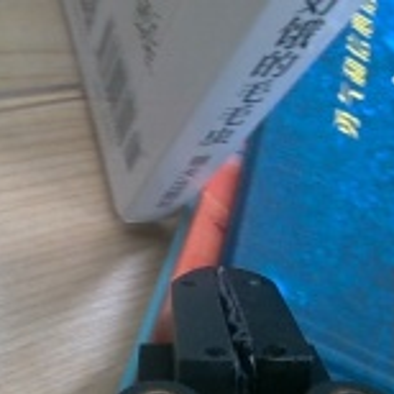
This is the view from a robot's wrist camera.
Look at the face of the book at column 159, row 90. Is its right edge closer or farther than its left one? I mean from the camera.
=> Closer
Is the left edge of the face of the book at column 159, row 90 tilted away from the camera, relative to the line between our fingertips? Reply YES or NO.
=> YES
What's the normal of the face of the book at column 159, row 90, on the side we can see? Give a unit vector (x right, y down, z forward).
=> (-0.87, 0.07, -0.48)
